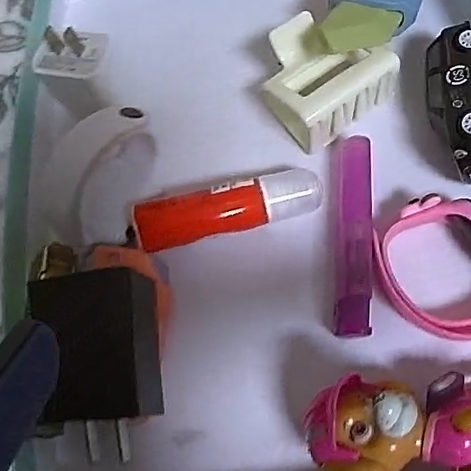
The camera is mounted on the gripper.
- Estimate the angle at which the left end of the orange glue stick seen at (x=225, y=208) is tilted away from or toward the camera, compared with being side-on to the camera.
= 2 degrees toward the camera.
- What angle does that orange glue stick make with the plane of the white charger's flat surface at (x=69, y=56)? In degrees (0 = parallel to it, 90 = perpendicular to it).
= 11 degrees.
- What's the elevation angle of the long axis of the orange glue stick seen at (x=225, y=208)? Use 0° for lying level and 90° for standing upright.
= 9 degrees.
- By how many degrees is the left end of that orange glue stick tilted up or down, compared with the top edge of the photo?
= 14 degrees down.
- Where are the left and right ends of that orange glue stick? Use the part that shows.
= (x=130, y=232) and (x=320, y=184)
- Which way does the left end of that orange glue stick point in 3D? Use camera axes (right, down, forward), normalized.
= x=-0.97, y=0.25, z=-0.05
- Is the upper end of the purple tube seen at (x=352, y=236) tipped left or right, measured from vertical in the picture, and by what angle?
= 1 degree left.
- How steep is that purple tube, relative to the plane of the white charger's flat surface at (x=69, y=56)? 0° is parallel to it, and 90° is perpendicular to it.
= 6 degrees.
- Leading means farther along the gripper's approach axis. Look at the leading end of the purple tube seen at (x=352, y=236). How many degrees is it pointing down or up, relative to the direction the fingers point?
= 47 degrees up.
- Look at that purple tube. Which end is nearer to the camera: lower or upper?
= The lower end.
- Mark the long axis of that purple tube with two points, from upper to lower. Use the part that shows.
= (x=350, y=136) and (x=352, y=337)
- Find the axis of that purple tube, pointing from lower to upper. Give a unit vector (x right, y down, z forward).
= x=0.08, y=-0.93, z=0.36
